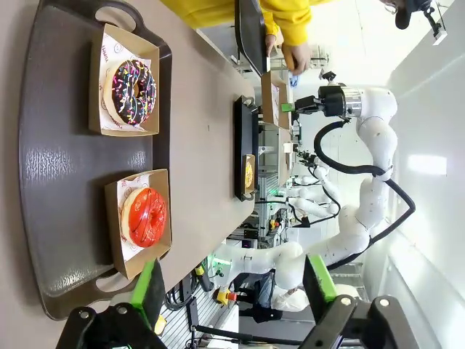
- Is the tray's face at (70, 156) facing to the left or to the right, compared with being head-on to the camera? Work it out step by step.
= Normal (right, down, forward): x=0.95, y=0.03, z=-0.31
Result: to the right
